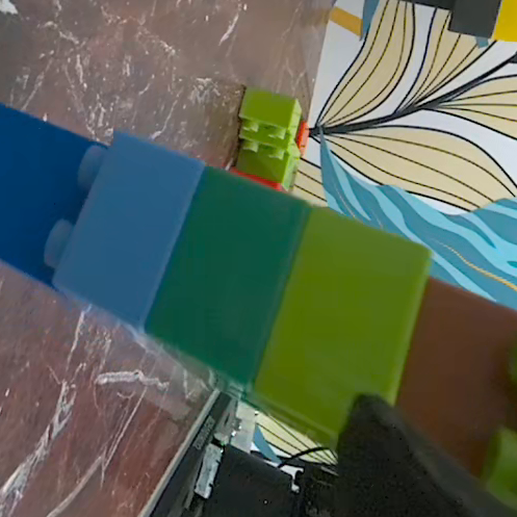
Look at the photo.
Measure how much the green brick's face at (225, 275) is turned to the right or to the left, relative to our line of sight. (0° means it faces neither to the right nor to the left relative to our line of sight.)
7° left
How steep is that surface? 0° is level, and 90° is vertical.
89°
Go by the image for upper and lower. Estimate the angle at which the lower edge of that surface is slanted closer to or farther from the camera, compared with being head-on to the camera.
7° closer
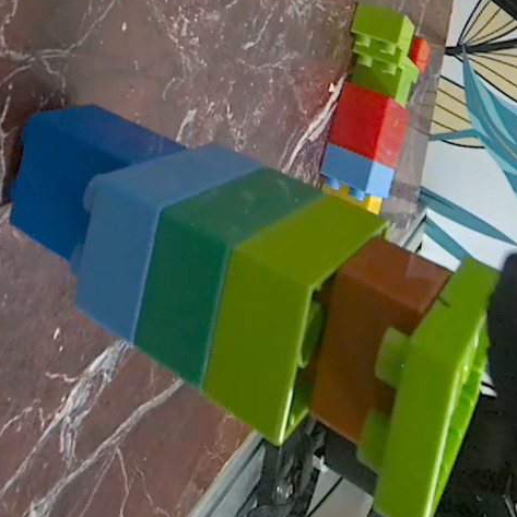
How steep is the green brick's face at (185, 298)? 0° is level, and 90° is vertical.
90°
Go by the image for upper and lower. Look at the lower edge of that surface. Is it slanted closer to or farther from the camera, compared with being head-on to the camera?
farther
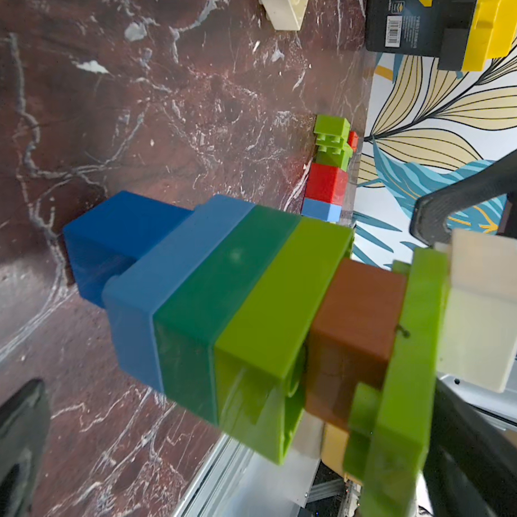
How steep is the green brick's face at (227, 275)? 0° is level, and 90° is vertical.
90°
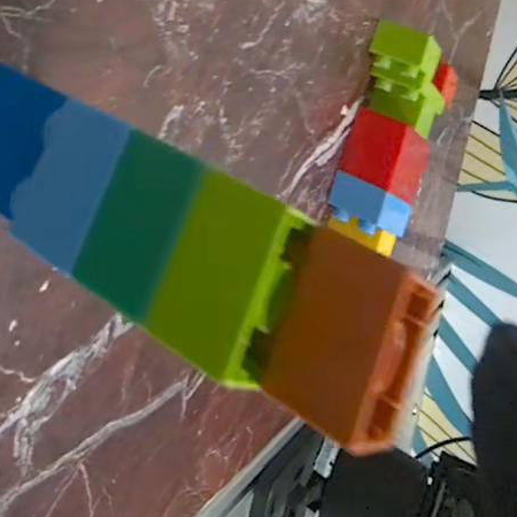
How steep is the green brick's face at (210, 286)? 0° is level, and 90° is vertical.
89°
